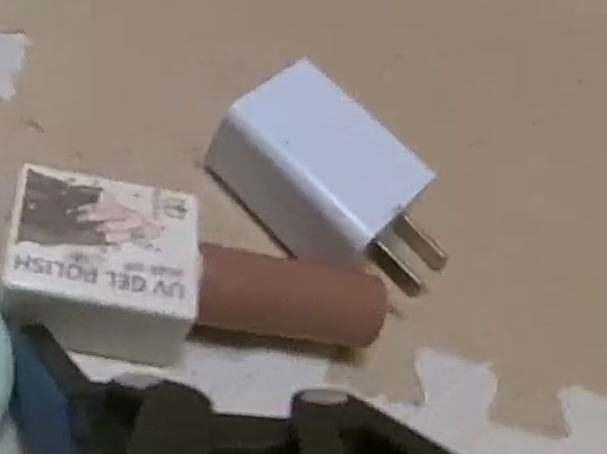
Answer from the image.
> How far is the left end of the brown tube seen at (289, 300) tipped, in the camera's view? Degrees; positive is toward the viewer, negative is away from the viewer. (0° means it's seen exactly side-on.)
22
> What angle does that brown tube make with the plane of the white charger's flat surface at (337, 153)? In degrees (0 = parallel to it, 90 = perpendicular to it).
4 degrees
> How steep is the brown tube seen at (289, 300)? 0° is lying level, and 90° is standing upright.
1 degree
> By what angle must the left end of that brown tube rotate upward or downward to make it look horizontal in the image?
Turn it 11 degrees downward
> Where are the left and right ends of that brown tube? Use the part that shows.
(193, 282) and (385, 318)
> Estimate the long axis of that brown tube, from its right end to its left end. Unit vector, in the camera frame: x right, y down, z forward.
[-0.91, -0.19, -0.37]
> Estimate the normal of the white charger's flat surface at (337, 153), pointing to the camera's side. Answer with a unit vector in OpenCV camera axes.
[0.34, -0.56, -0.76]
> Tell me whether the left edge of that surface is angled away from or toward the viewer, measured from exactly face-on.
Toward the viewer
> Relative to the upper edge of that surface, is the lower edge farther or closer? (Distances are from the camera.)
Closer
